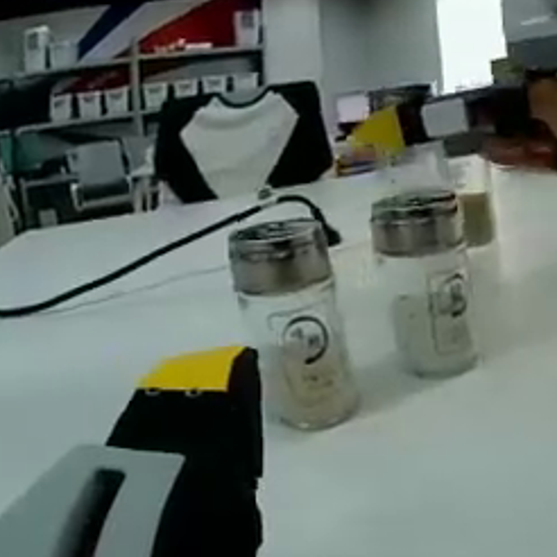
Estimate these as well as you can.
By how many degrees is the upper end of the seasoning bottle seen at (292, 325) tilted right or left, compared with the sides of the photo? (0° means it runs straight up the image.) 13° left
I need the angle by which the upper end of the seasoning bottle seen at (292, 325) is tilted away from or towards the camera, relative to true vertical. 3° away from the camera
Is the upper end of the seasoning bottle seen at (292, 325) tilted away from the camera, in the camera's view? no
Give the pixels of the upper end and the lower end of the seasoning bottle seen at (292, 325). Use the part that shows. (273, 220) and (320, 428)
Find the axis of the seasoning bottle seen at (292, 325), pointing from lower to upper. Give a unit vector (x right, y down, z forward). (-0.16, -0.96, -0.23)
